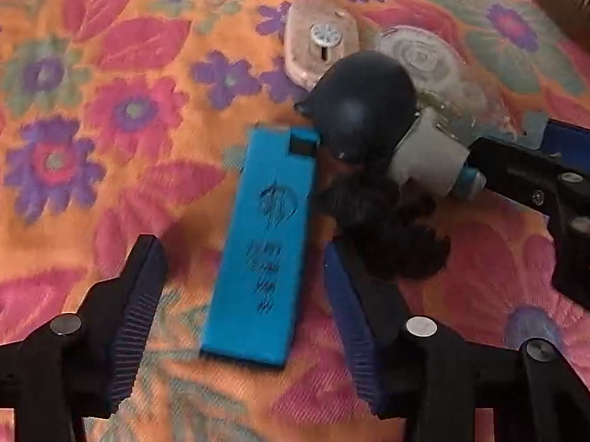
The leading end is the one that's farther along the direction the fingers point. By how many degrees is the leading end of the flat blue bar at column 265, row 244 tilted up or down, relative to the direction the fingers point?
up by 40°
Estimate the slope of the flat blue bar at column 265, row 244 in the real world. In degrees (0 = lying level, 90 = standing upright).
3°
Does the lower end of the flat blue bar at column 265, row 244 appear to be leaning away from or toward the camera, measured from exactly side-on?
toward
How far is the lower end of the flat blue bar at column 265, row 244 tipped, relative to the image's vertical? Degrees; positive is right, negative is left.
-10
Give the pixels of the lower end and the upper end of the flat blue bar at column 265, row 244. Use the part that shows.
column 243, row 363 and column 284, row 124
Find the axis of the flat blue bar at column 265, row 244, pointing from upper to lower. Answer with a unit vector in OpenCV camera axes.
x=-0.12, y=0.91, z=-0.41
